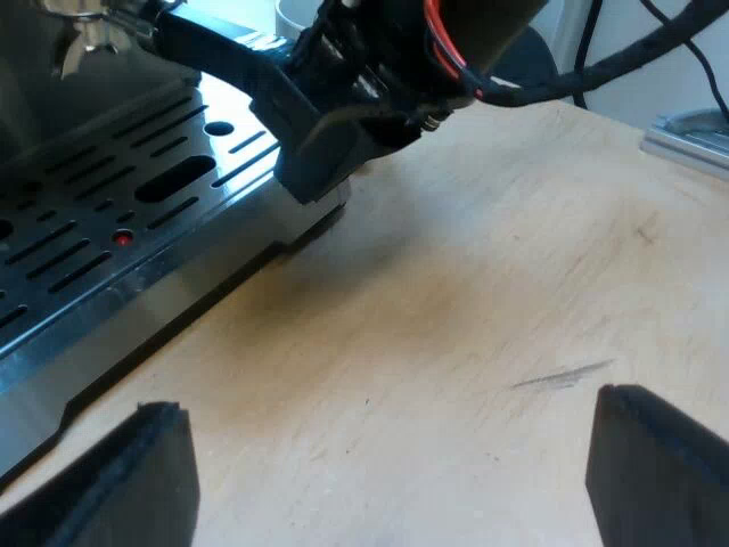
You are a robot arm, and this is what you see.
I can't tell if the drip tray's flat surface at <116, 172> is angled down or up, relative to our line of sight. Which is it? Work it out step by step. Normal (right, down, forward): x=0.09, y=-0.73, z=-0.68
Result: up
